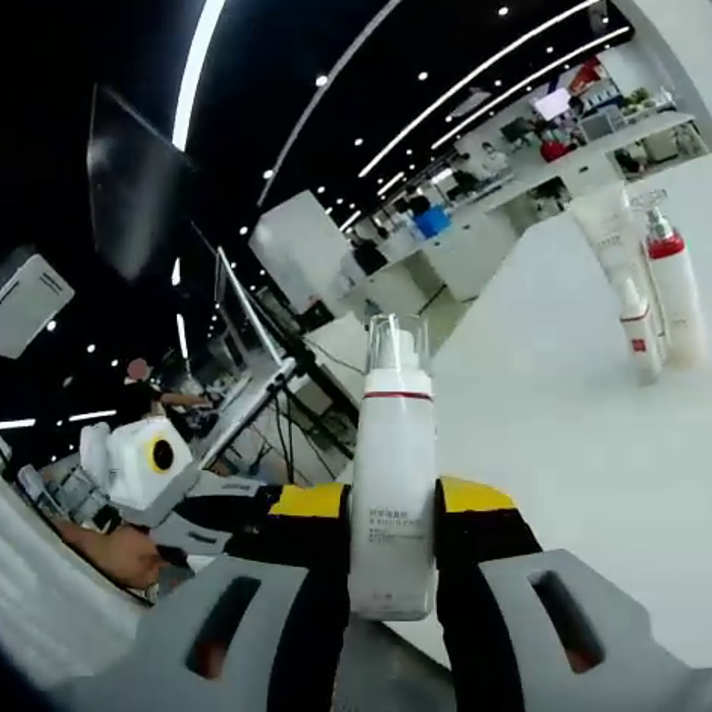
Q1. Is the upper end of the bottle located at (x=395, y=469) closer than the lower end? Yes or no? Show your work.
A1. Ends: upper (x=396, y=315); lower (x=393, y=619)
Axis, lower to upper (right, down, forward): x=0.07, y=-0.86, z=0.50
Result: No

